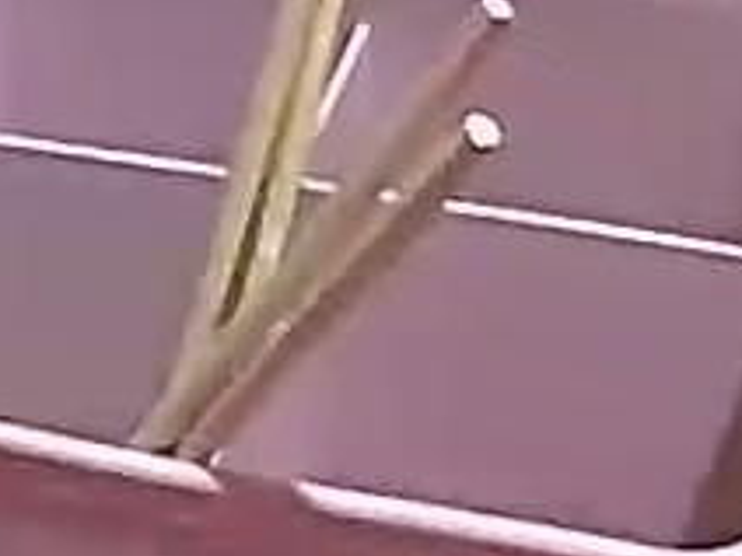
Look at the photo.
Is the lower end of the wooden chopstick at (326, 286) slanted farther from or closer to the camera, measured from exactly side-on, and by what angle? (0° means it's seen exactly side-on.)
46° farther
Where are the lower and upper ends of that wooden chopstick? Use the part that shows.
(162, 456) and (486, 115)
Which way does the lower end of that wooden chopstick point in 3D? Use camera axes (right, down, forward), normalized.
(-0.51, 0.51, 0.70)
